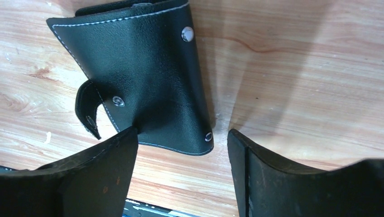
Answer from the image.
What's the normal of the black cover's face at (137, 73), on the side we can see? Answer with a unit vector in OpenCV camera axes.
x=-0.24, y=0.67, z=-0.70
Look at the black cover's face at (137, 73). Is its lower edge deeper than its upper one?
Yep
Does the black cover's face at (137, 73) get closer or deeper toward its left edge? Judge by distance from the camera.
Deeper
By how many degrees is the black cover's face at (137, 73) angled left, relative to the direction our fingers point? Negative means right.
14
